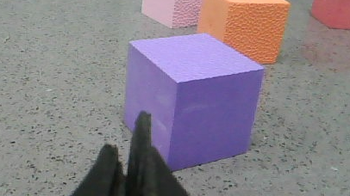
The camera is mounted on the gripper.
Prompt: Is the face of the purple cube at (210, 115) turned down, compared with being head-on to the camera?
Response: Yes.

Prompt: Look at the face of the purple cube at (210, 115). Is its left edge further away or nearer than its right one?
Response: Nearer.

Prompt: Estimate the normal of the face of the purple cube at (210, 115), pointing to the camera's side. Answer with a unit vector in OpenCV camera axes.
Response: (0.50, 0.44, -0.74)

